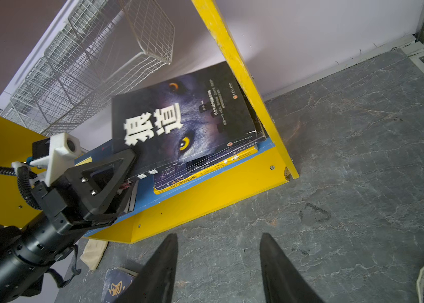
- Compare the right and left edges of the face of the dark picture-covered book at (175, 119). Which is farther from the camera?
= The left edge
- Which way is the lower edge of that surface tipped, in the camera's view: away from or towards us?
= Towards us
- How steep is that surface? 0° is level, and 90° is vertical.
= 26 degrees
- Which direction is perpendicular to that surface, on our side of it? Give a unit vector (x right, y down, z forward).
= [-0.18, -0.34, -0.92]
